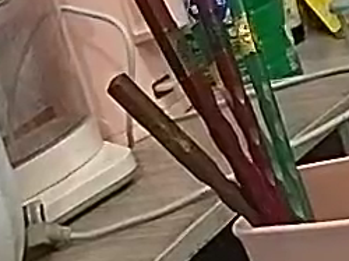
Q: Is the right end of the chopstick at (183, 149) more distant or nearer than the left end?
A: more distant
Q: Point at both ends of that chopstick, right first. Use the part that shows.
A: (256, 219) and (113, 78)
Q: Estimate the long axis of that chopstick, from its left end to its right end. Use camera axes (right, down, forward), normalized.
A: x=0.69, y=0.66, z=0.30
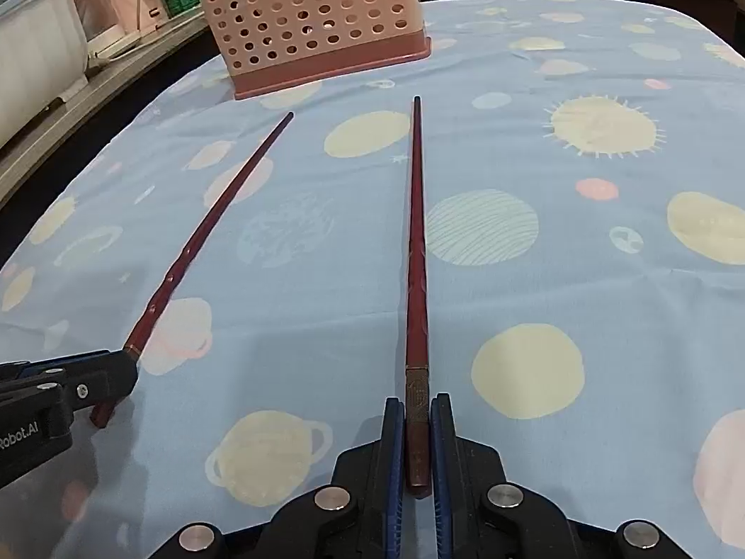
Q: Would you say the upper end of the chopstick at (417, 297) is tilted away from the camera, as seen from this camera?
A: yes
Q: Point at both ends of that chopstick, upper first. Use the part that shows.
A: (416, 96) and (418, 497)
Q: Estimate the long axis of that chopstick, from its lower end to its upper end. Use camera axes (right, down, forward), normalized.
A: x=0.07, y=-0.73, z=0.69
